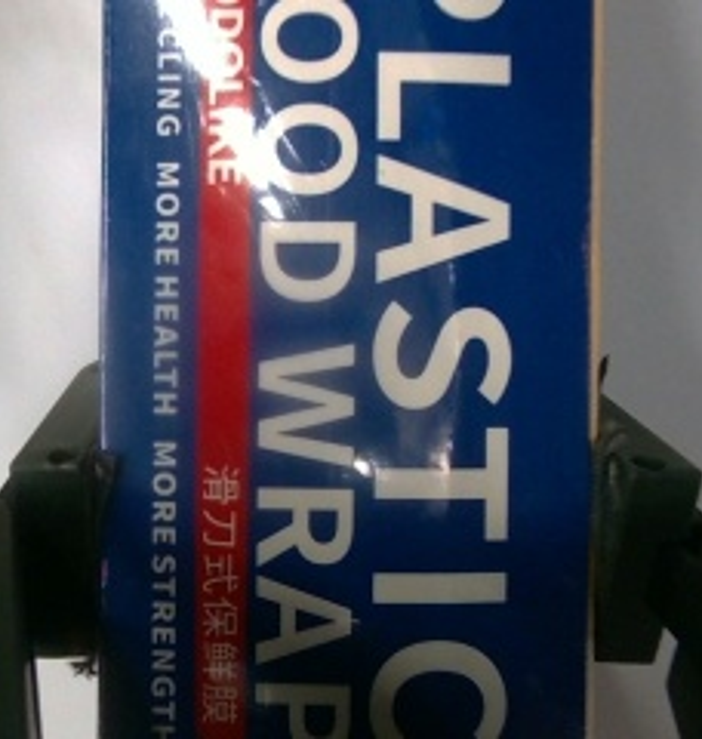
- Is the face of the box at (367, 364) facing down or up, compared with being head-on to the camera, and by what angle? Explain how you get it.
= Normal (right, down, forward): (0.11, 0.01, -0.99)
Result: 0°
